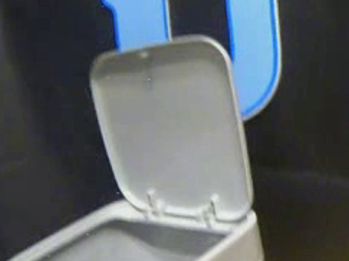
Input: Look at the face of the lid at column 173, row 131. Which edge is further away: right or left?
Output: left
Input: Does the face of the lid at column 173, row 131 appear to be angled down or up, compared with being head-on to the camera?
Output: down
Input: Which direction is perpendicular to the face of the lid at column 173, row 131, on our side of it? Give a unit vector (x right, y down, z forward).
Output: x=-0.69, y=0.27, z=-0.67
